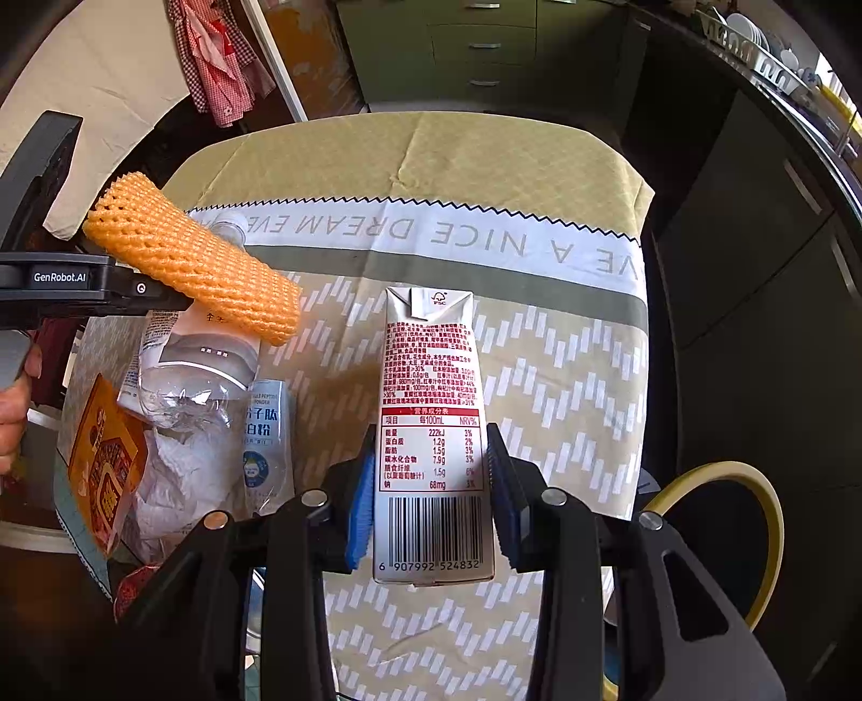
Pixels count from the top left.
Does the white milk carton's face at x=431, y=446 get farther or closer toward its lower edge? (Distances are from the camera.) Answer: Closer.
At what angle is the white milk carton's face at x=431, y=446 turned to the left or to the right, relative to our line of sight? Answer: 5° to the right.
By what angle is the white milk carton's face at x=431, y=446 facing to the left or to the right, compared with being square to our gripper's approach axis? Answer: 6° to the right.
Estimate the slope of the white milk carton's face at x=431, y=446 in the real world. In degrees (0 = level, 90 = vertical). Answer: 15°.
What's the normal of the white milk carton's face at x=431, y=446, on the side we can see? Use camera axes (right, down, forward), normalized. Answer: x=0.08, y=-0.51, z=-0.85
